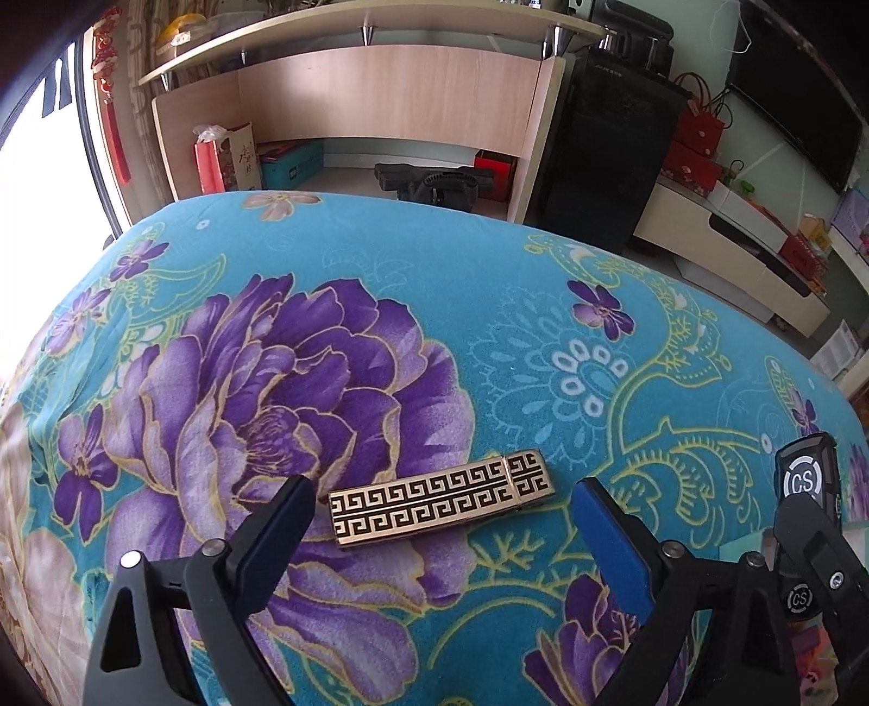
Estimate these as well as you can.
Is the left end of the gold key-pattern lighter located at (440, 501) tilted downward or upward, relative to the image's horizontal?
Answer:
downward
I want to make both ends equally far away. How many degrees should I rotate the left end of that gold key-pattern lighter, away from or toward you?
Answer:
turn it away from me by 6°
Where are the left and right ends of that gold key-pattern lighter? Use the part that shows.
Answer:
(330, 523) and (548, 469)
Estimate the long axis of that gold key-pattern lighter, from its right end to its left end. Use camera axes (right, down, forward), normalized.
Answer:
(-0.97, 0.18, -0.18)
